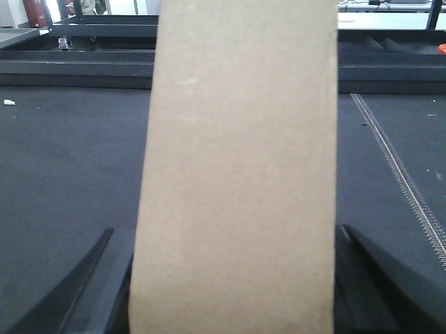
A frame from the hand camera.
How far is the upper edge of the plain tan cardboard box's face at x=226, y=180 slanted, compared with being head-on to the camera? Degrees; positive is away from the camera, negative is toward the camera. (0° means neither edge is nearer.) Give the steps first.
Normal (right, down, forward): [-0.04, -0.07, -1.00]
Result: 2

